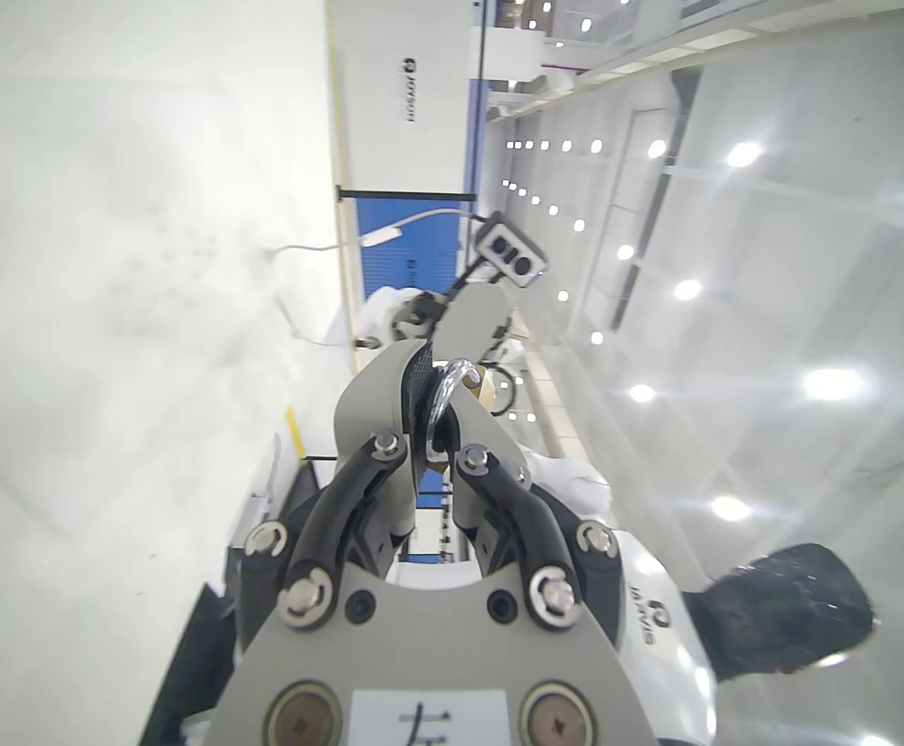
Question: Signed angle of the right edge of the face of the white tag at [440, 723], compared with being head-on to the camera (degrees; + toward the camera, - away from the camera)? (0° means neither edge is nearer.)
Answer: -1

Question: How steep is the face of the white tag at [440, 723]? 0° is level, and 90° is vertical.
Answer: 85 degrees

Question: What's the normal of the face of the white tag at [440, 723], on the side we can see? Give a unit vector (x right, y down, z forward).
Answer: (0.04, -0.82, -0.57)

